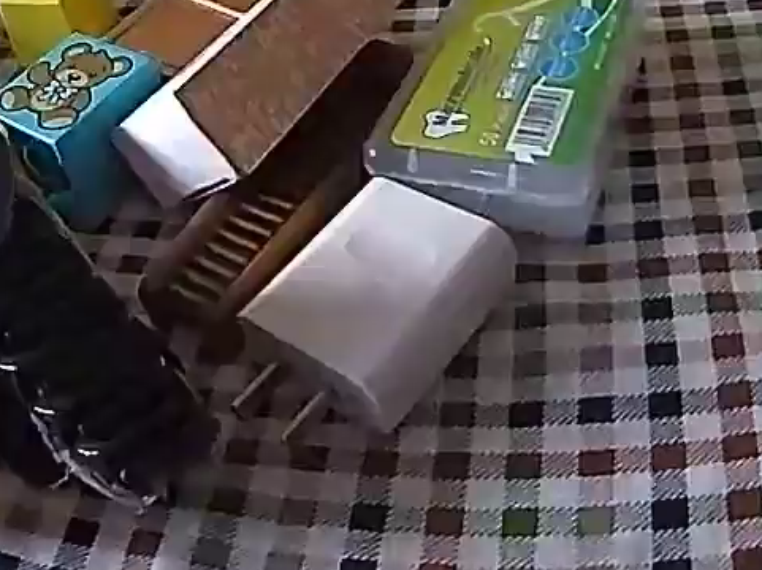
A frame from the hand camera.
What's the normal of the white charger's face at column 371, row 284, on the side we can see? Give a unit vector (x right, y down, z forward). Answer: [-0.16, -0.60, -0.79]
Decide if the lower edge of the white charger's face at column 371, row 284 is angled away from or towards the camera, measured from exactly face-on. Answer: towards the camera
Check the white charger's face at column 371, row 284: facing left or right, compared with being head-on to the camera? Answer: left
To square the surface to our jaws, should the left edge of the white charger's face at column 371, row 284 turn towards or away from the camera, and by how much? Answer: turn it towards the camera by 8°
